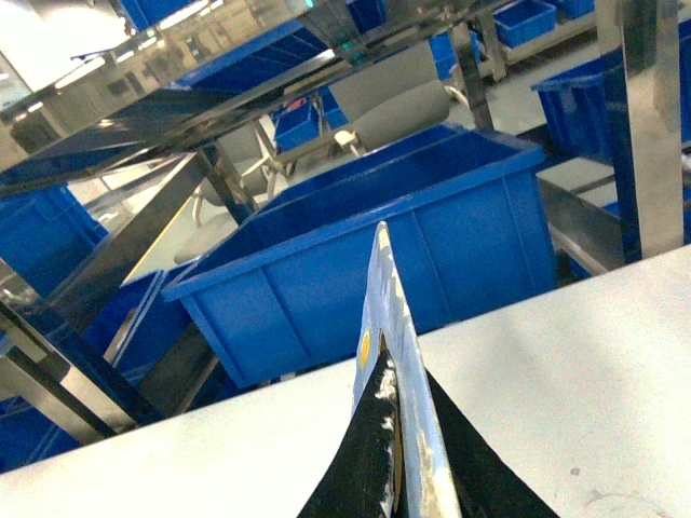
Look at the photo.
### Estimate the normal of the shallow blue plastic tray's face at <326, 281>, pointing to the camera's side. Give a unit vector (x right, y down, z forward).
(-0.08, 0.41, -0.91)

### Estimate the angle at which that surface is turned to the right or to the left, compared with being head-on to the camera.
to the left by 8 degrees

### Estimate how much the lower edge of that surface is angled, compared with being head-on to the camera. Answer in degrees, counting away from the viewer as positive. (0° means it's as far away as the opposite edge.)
27

